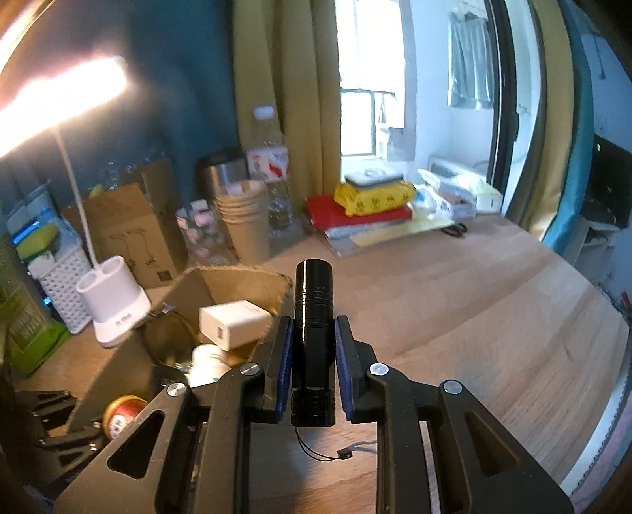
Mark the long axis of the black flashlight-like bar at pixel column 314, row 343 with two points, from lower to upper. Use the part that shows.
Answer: column 313, row 427 and column 315, row 259
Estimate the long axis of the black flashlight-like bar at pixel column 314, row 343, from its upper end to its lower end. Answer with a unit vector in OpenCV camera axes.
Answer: [-0.01, 0.81, -0.59]
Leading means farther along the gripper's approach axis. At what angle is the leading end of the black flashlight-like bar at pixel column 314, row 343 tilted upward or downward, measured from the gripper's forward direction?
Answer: up by 39°
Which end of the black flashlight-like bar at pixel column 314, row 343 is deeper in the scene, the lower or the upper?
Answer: upper
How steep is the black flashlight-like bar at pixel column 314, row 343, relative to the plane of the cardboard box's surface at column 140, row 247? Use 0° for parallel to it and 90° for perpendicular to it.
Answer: 65°
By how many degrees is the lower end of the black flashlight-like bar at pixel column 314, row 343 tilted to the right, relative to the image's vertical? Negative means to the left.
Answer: -1
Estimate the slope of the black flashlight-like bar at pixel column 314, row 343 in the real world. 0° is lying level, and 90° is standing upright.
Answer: 19°
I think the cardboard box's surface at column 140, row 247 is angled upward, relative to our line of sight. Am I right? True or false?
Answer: false
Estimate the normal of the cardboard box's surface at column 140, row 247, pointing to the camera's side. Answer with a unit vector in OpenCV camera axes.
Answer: [0.26, 0.53, -0.81]
